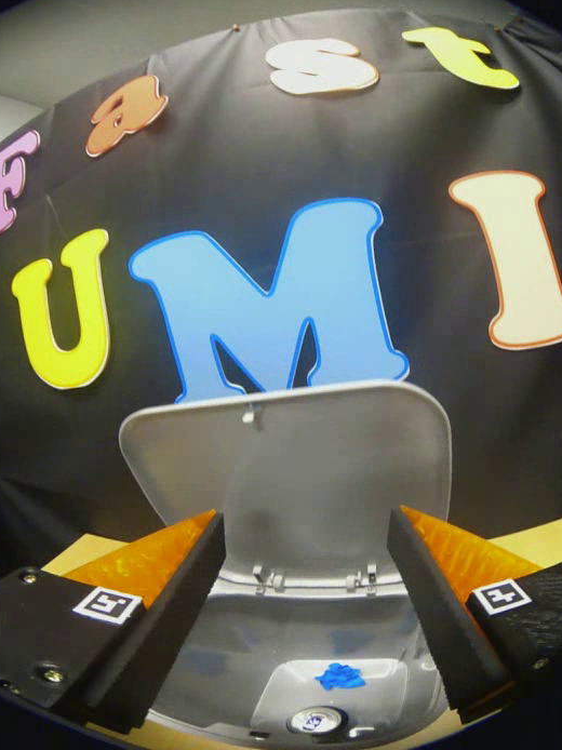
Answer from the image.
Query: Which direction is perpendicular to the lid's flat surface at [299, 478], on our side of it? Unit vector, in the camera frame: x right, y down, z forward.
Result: x=-0.17, y=0.36, z=-0.92
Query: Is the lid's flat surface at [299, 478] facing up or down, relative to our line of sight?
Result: Down
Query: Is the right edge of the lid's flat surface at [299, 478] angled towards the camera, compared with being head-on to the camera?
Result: Yep
